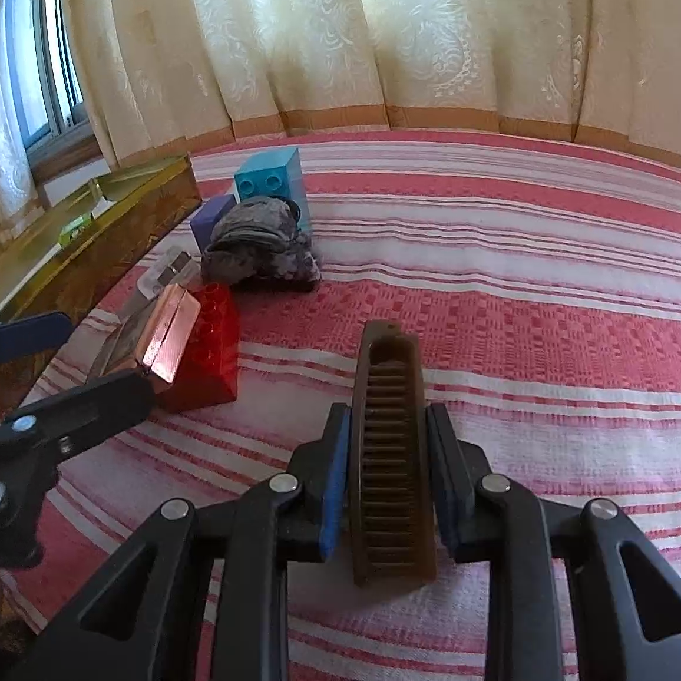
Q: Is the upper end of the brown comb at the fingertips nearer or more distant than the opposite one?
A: more distant
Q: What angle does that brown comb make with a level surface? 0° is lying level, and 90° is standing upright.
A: 2°
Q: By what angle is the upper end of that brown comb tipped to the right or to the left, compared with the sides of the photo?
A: left by 3°
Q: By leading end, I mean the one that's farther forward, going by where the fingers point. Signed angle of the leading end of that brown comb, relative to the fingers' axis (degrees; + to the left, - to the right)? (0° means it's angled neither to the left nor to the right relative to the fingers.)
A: 2
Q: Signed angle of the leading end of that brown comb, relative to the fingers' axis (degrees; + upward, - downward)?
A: 30
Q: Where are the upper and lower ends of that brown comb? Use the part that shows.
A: (x=384, y=320) and (x=395, y=586)
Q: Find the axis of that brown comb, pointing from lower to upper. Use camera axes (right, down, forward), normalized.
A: [0.05, -0.74, 0.67]
